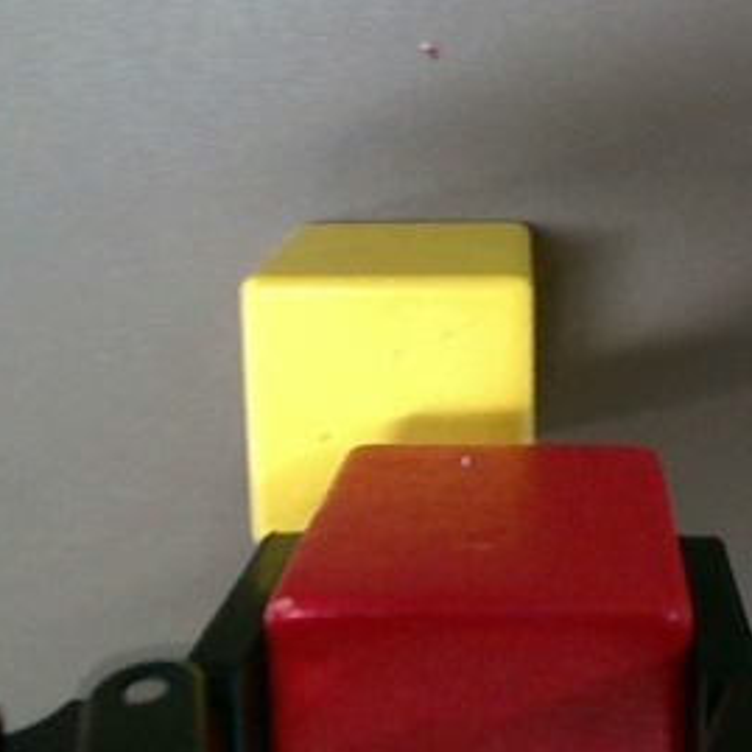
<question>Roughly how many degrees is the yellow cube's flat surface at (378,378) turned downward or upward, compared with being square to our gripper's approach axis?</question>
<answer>5° down.</answer>
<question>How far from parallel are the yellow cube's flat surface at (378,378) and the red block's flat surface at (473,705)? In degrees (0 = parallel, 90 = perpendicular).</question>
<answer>2°.</answer>
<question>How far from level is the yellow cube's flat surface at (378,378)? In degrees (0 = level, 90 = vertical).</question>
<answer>1°.</answer>
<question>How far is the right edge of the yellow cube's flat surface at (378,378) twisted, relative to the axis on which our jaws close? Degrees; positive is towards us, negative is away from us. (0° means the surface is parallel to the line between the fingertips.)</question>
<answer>-2</answer>
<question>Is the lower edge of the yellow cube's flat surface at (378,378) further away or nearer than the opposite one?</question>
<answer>Further away.</answer>
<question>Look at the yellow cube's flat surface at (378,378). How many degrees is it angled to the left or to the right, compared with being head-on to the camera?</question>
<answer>8° left.</answer>
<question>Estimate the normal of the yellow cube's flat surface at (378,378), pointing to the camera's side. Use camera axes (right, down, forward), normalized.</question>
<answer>x=-0.13, y=0.33, z=-0.93</answer>
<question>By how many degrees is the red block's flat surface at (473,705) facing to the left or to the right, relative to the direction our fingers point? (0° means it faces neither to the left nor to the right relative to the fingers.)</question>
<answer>0°.</answer>
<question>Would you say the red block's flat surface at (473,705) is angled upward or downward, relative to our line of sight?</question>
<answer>Down.</answer>
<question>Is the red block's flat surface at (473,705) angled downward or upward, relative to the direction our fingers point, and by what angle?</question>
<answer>5° down.</answer>
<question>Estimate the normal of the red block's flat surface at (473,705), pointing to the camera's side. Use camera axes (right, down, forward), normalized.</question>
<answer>x=-0.16, y=0.35, z=-0.92</answer>
